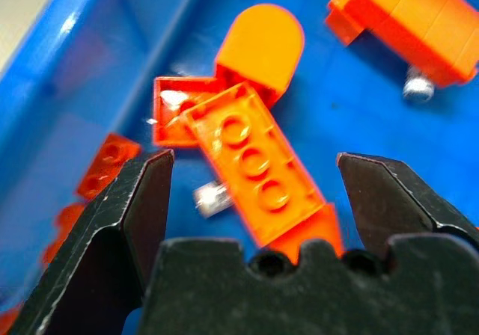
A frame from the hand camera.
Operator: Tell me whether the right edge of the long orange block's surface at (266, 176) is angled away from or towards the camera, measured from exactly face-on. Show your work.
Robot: Normal (right, down, forward): [0.12, -0.19, -0.97]
Result: Away.
